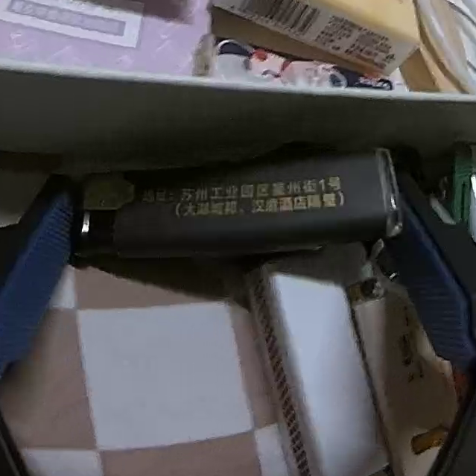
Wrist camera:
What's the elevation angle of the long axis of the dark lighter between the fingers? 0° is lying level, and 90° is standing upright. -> 25 degrees.
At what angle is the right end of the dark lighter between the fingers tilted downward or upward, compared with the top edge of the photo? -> 7 degrees upward.
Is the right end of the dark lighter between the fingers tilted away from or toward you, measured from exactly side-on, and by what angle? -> 6 degrees toward me.
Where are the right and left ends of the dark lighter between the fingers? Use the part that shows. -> 397,187 and 78,226
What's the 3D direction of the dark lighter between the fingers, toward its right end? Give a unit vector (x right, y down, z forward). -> (0.99, -0.12, -0.09)
